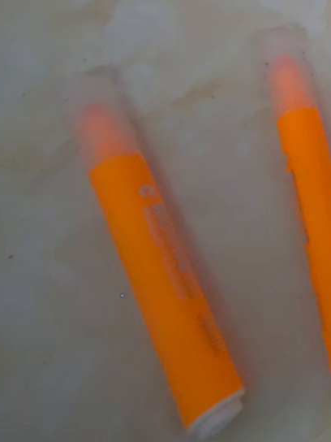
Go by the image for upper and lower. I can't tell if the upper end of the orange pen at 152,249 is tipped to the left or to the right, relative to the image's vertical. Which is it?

To the left.

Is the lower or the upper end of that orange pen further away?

The upper end.

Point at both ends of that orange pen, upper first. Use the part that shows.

80,76 and 225,425

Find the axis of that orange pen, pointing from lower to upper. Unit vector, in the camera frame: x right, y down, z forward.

(-0.39, -0.84, 0.39)

